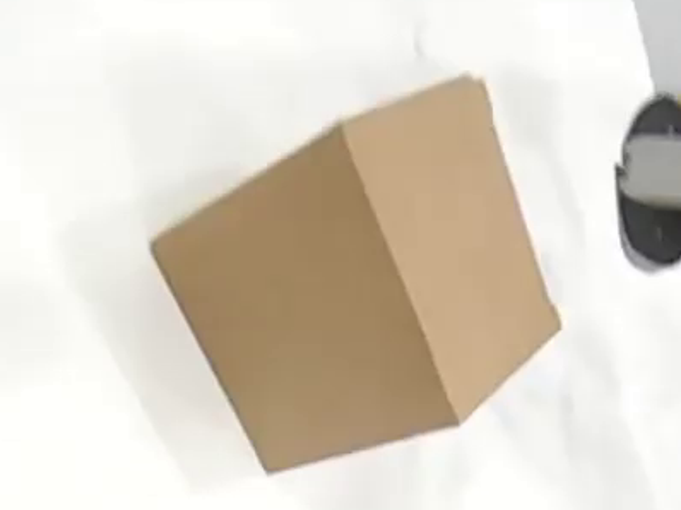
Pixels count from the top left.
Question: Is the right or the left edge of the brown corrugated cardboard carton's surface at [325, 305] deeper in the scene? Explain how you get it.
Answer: Normal (right, down, forward): x=-0.47, y=0.26, z=-0.84
Result: The left edge.

